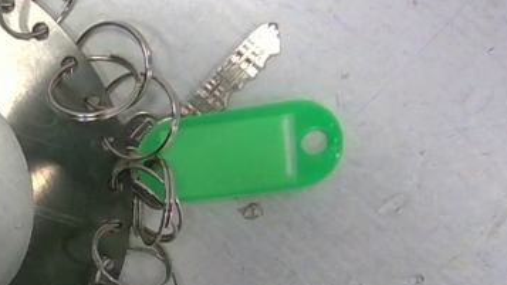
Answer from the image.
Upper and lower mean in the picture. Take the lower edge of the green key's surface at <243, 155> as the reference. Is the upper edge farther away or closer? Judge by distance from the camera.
closer

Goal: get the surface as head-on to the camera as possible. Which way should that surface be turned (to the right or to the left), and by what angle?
turn it 7 deg to the left

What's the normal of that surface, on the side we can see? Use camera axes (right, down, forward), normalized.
(0.14, 0.15, -0.98)

